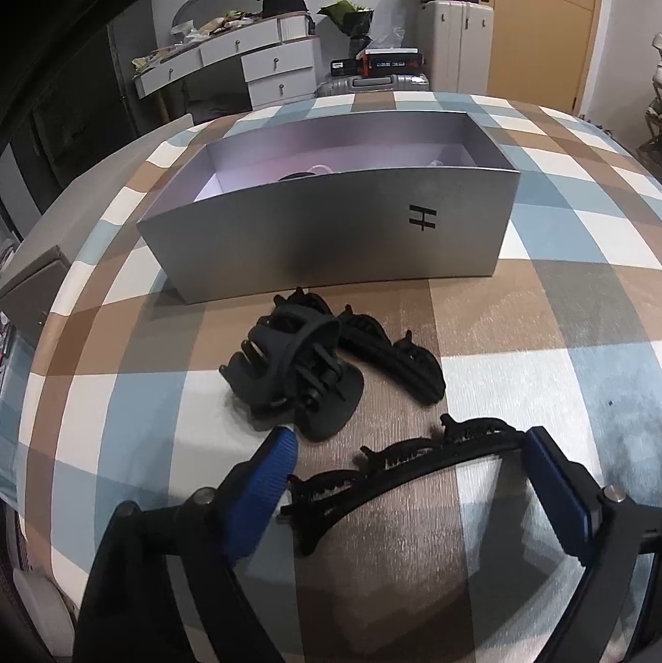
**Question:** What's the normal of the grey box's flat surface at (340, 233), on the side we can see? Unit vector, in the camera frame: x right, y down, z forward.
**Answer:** (-0.04, 0.82, -0.57)

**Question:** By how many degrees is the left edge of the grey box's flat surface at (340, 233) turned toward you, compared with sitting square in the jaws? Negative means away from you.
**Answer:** 5

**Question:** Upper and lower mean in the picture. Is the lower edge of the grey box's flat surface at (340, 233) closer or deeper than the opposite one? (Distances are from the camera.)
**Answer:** deeper

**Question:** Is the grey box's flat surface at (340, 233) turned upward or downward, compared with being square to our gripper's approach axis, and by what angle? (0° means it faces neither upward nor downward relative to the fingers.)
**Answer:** downward by 43°

